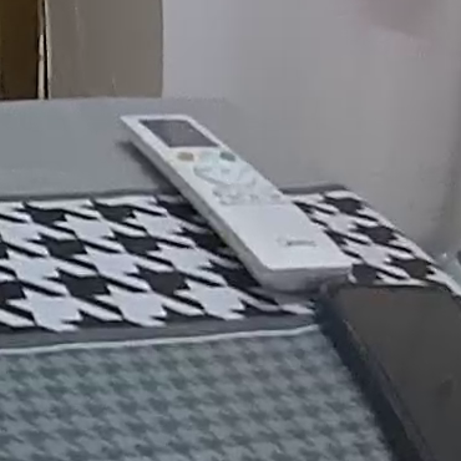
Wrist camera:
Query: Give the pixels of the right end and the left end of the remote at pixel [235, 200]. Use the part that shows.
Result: [331, 300] and [131, 107]
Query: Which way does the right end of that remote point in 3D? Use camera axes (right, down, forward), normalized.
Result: [0.45, 0.44, -0.78]
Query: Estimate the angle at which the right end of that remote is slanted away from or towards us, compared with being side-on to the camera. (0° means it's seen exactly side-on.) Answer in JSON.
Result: {"direction": "towards", "degrees": 54}
